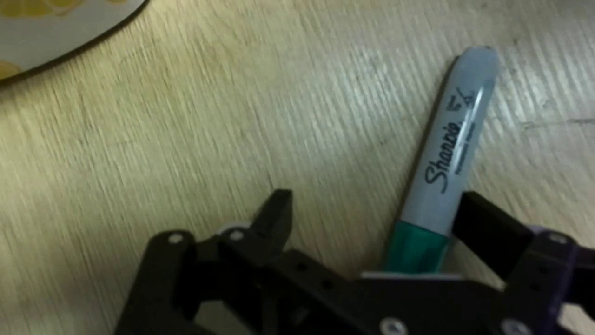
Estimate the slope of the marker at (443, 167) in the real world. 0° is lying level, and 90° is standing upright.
3 degrees.
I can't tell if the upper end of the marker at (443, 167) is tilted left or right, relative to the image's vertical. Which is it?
Right.
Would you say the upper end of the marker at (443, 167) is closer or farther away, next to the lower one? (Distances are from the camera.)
Farther away.
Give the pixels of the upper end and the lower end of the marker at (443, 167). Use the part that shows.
(482, 46) and (408, 279)
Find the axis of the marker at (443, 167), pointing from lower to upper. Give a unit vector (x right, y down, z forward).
x=0.35, y=-0.93, z=0.14
